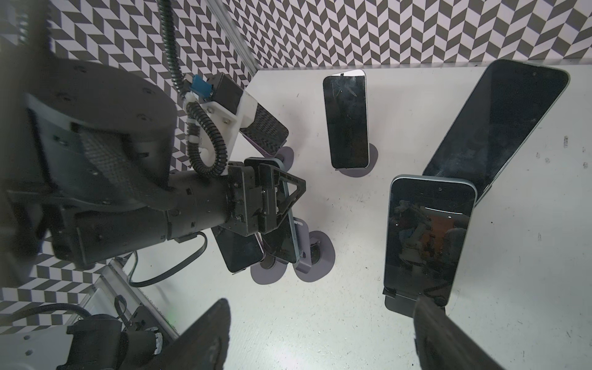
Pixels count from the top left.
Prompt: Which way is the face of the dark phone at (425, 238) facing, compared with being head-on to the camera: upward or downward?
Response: Downward.

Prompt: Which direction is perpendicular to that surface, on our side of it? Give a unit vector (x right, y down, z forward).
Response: (-0.50, 0.37, -0.78)

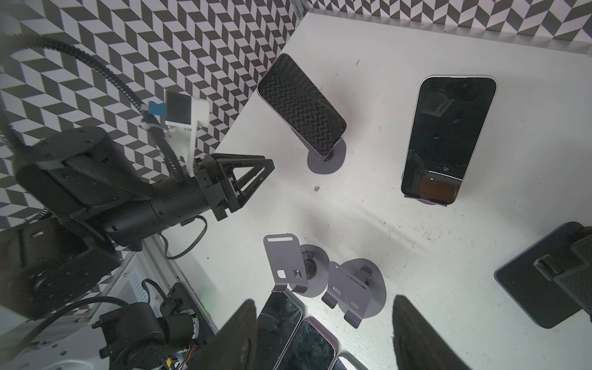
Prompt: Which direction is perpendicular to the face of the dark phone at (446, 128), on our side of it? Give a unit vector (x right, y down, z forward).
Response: (-0.47, 0.47, -0.74)

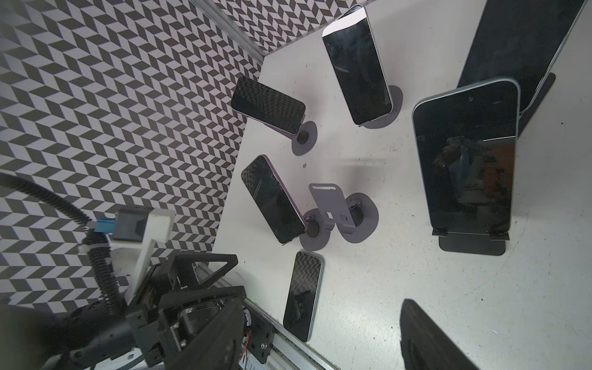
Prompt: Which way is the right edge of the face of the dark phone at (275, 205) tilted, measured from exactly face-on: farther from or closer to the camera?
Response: Closer to the camera.

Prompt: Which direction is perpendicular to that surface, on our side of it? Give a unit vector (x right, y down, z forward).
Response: (-0.35, 0.19, -0.92)

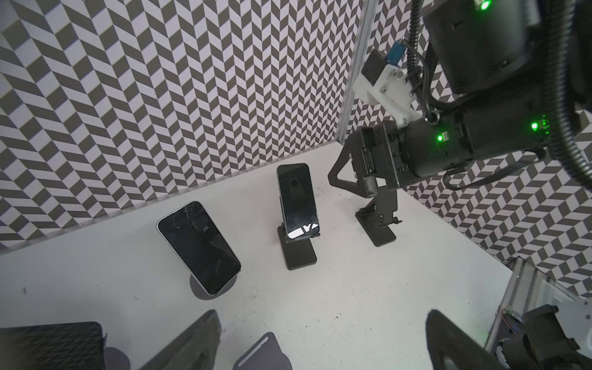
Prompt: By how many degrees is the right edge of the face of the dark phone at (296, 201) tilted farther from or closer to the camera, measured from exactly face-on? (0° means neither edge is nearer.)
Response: 15 degrees farther from the camera.

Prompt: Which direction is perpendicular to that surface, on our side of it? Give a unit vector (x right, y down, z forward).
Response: (0.26, -0.20, -0.95)

